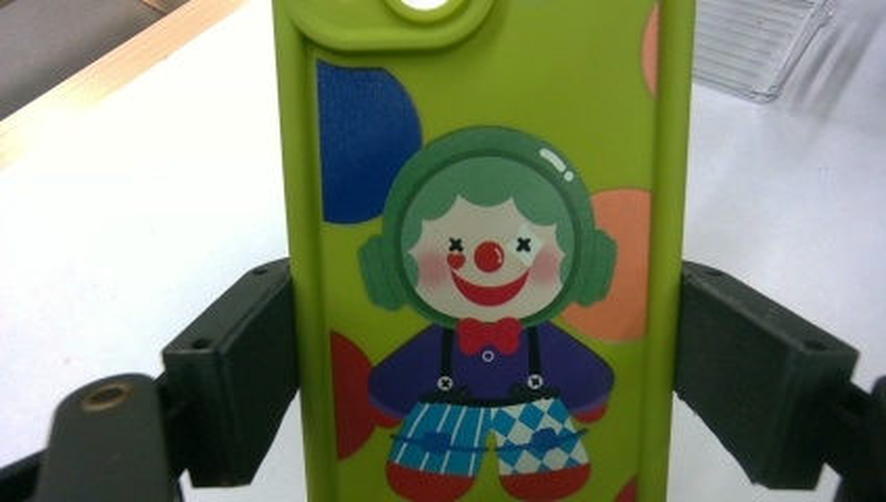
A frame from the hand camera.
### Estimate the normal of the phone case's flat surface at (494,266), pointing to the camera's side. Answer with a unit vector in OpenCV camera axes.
x=-0.02, y=0.18, z=-0.98

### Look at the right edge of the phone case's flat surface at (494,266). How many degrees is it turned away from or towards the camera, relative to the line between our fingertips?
towards the camera by 1 degree

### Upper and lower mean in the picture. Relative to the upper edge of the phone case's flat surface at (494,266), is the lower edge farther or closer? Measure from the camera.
farther

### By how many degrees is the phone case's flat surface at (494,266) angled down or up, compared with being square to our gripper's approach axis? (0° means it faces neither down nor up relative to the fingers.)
up by 7 degrees

